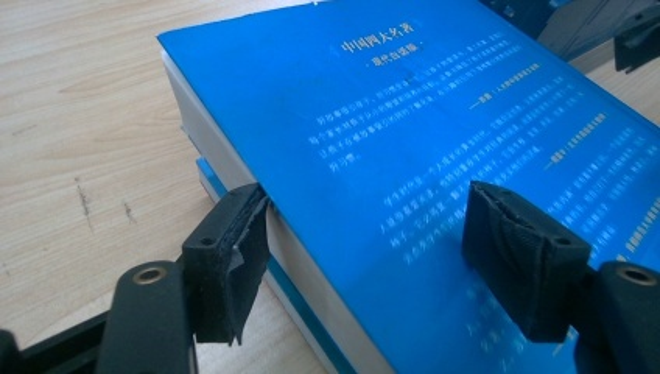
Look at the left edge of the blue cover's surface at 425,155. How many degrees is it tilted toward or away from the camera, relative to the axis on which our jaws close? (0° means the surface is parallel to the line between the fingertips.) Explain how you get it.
Normal (right, down, forward): [0.13, -0.51, -0.85]
Line between the fingertips: [1.00, 0.01, 0.00]
Result: Toward by 8°
